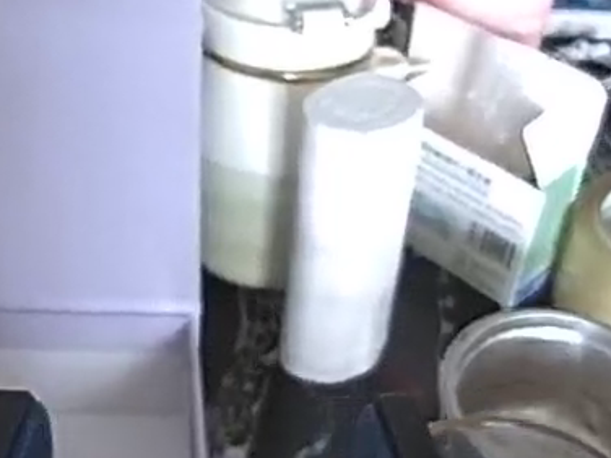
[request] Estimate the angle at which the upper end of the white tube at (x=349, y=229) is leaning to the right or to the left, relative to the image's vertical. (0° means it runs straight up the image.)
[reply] Right by 7°.
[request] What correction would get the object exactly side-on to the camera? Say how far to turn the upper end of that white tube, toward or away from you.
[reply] Turn it away from me by 35°.
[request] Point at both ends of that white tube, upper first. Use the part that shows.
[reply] (x=367, y=73) and (x=328, y=384)
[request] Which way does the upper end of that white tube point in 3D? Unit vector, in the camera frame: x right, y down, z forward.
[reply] x=0.08, y=-0.82, z=-0.56
